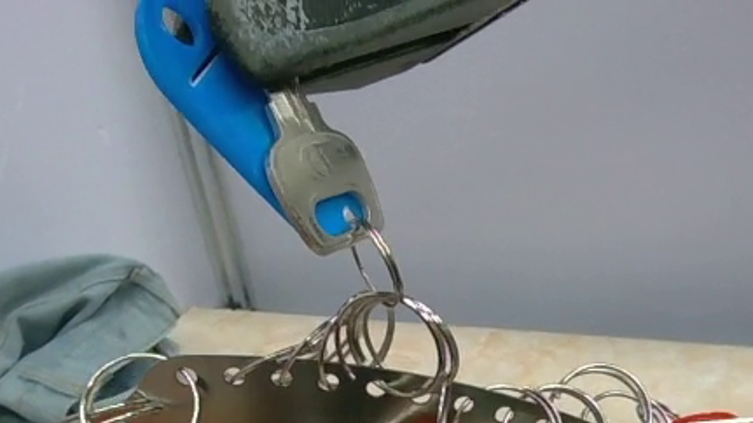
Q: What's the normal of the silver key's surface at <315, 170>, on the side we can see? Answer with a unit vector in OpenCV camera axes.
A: [0.67, -0.21, -0.72]
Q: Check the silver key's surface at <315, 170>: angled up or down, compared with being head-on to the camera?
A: up
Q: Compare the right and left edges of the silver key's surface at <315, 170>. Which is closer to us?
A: the left edge
